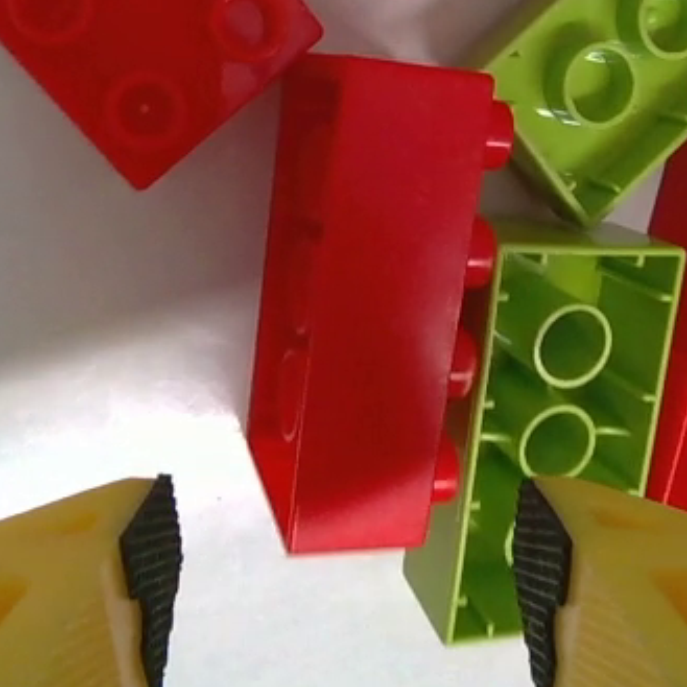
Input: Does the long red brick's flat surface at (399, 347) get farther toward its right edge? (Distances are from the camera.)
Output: yes
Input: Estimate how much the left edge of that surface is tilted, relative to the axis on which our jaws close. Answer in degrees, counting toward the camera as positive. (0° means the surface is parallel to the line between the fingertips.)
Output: 14
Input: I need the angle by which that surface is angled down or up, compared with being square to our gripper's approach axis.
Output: up by 14 degrees
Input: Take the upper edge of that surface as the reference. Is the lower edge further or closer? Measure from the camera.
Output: further
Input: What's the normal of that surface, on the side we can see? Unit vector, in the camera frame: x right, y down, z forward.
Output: (0.24, 0.34, -0.91)
